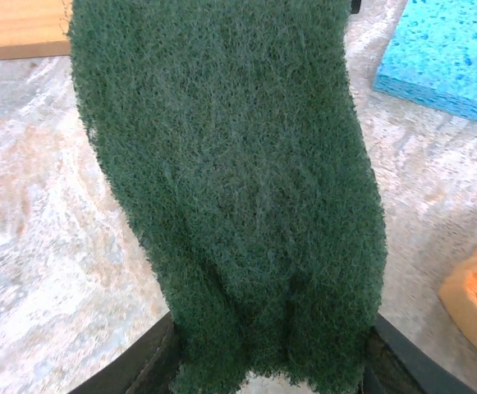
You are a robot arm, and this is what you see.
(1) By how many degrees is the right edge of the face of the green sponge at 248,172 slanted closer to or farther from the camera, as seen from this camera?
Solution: 7 deg closer
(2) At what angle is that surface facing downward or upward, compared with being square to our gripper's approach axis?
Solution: 19 deg up
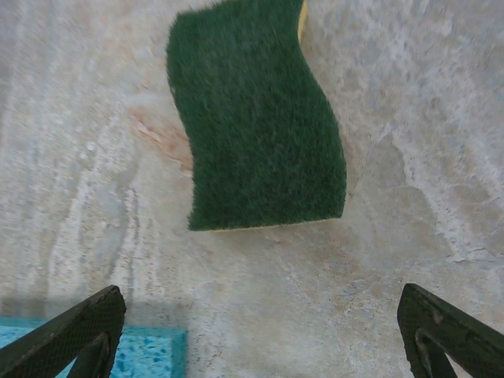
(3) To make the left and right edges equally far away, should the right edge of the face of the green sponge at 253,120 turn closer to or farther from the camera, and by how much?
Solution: turn it 15 deg farther from the camera
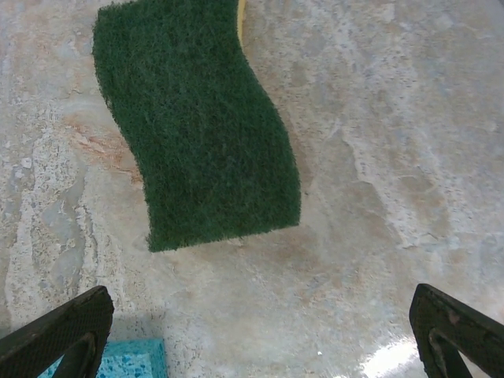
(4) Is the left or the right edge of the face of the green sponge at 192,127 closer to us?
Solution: right
